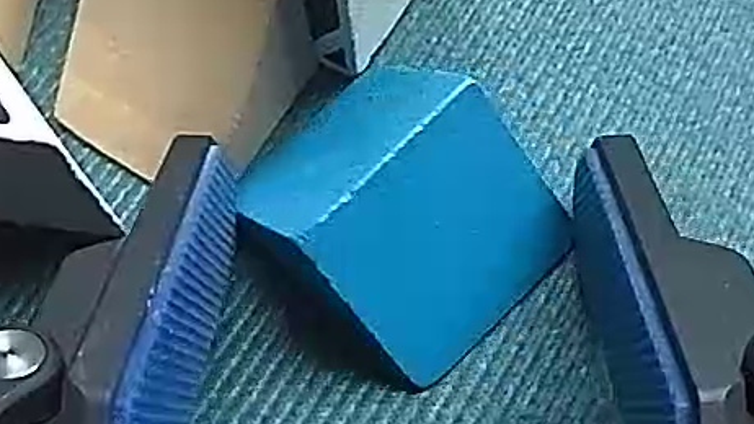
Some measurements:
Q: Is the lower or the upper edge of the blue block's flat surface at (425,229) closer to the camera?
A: upper
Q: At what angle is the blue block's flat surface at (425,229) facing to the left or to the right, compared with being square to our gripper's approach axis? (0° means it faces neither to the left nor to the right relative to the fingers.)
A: right by 33°
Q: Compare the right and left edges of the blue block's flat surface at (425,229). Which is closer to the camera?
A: left
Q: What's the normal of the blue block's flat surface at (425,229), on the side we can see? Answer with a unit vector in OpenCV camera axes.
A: x=0.50, y=0.22, z=-0.84
